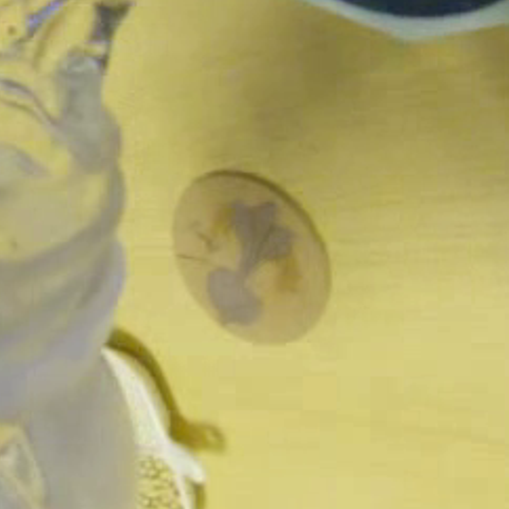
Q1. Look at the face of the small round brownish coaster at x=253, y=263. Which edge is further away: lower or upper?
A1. Lower

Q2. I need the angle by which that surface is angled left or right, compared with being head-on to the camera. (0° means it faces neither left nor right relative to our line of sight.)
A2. 39° left

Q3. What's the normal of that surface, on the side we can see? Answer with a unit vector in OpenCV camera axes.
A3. (-0.57, 0.38, -0.73)

